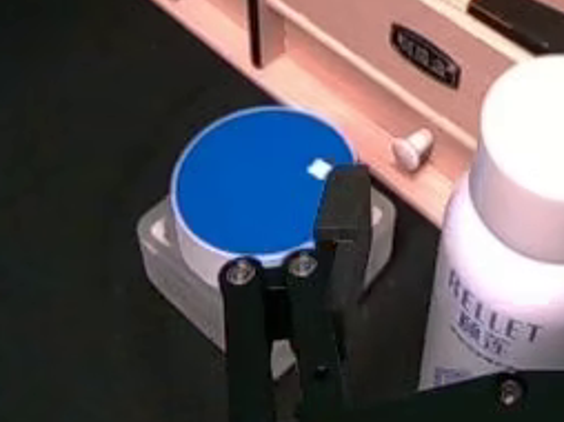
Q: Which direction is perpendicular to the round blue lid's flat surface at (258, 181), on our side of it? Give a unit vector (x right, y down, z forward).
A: [-0.06, -0.57, -0.82]
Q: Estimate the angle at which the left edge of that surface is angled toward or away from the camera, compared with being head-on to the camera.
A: away from the camera by 6°
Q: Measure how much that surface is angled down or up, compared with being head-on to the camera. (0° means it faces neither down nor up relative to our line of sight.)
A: up by 37°
